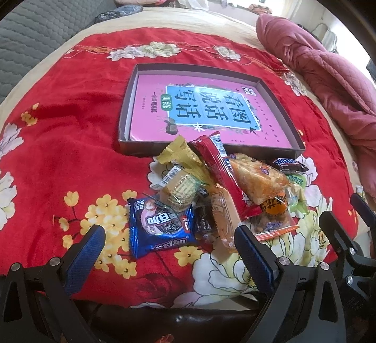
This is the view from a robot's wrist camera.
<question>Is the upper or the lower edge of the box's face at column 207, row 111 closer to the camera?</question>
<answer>the lower edge</answer>
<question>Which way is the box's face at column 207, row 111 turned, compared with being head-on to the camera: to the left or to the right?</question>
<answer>to the right</answer>
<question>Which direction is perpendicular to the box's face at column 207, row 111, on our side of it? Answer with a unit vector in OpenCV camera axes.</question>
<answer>[0.16, -0.47, -0.87]</answer>
